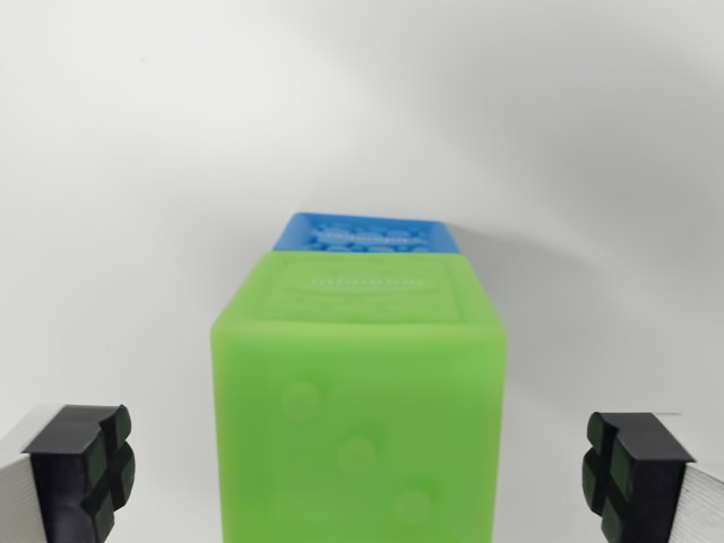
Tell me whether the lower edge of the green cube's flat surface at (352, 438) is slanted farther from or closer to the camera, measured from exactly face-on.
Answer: Farther
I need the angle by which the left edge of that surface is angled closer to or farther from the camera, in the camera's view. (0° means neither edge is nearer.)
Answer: 1 degree farther
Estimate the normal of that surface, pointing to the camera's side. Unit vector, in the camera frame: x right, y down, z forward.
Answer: [0.00, 0.26, -0.97]
